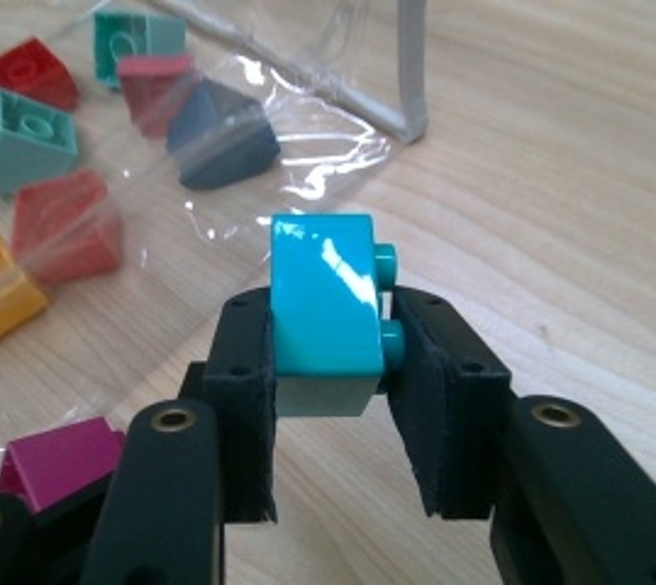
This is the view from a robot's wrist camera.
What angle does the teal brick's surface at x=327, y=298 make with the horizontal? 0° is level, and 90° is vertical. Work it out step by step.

Normal (right, down, forward): x=0.02, y=-0.44, z=-0.90
Up: x=-0.04, y=-0.48, z=-0.88
Result: 4°

